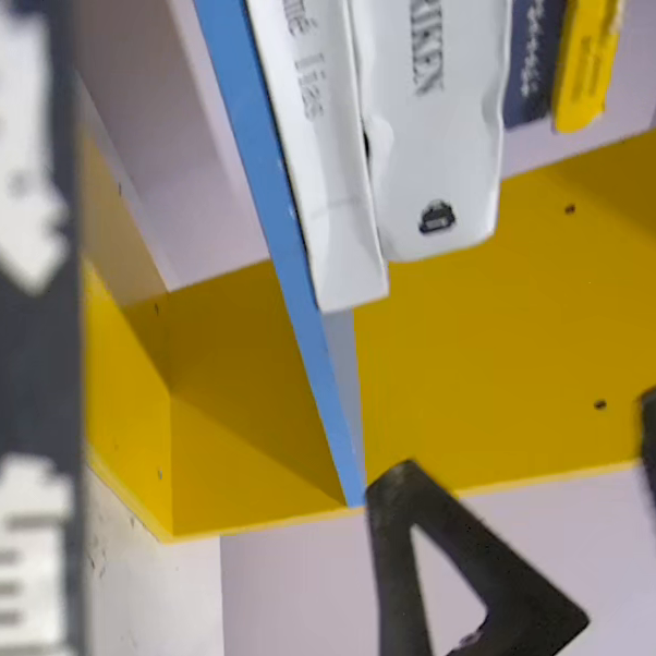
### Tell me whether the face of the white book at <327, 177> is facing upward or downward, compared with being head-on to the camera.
Down.

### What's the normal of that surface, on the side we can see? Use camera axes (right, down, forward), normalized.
x=0.12, y=0.82, z=-0.56

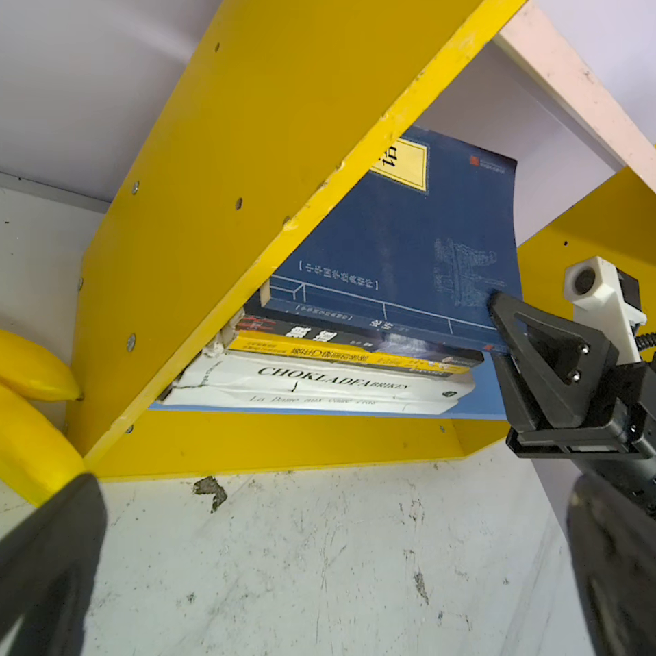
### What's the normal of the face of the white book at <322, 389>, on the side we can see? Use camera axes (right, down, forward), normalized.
x=0.22, y=0.86, z=-0.46

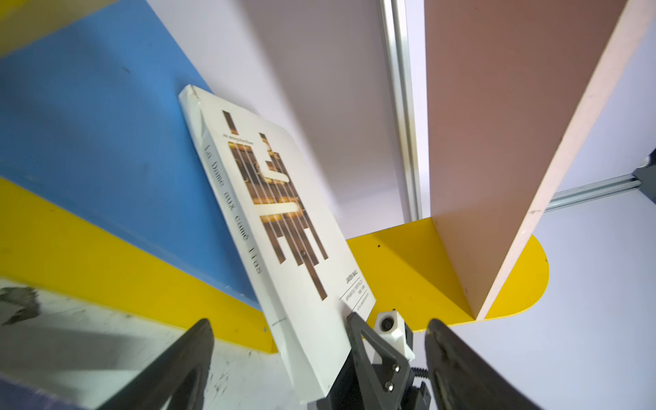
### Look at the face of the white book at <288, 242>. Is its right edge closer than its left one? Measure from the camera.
No.

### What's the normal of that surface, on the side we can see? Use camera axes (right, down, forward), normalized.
x=0.79, y=-0.48, z=-0.39

